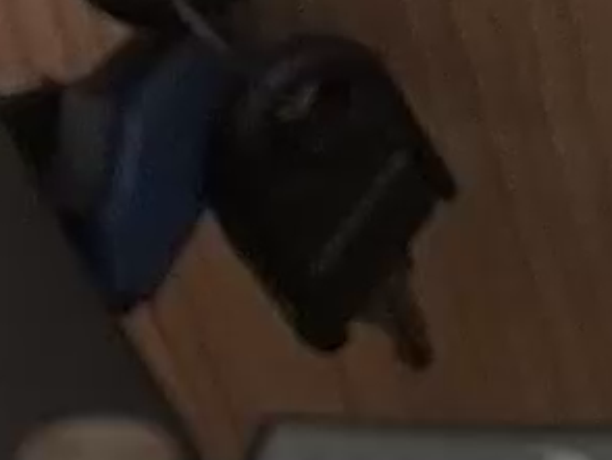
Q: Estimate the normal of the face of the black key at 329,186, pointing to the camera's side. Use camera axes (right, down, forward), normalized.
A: [0.57, 0.26, -0.78]
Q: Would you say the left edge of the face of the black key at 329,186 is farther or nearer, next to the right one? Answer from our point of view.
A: nearer
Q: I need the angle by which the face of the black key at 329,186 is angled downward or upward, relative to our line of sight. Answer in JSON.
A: {"direction": "down", "degrees": 17}
